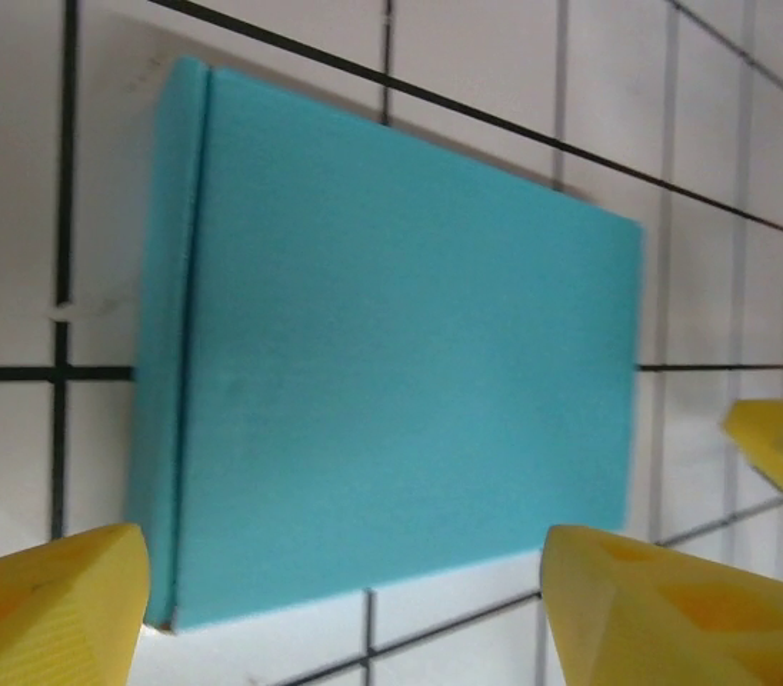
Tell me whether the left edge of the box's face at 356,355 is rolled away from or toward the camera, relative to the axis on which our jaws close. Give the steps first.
Normal (right, down, forward): x=0.64, y=0.00, z=-0.76
Line between the fingertips: x=1.00, y=0.00, z=0.09
Result: toward the camera
